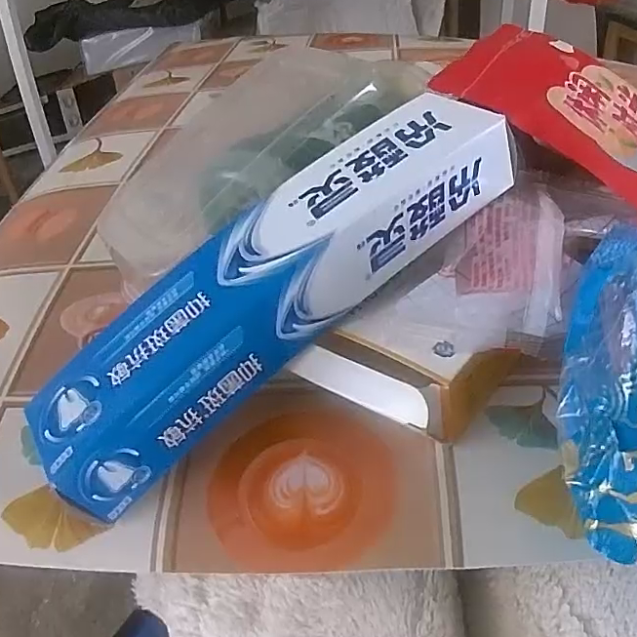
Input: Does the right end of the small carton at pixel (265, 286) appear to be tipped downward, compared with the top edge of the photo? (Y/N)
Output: N
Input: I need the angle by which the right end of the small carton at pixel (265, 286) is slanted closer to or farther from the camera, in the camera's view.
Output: farther by 11°
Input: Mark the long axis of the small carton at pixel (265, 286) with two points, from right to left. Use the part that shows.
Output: (501, 115) and (51, 485)
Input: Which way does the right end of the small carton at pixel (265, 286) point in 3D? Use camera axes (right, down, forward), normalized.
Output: x=0.75, y=-0.63, z=0.18
